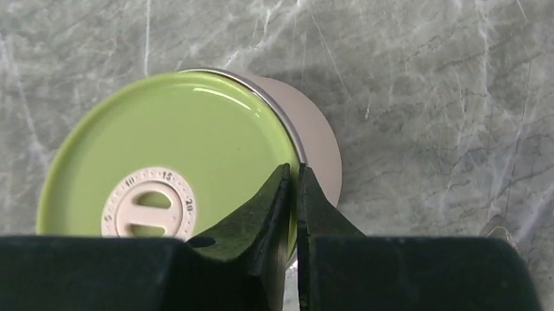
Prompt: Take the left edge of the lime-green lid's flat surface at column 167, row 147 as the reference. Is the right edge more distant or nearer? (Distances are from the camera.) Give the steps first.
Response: Normal (right, down, forward): x=-0.28, y=-0.10, z=-0.96
Result: nearer

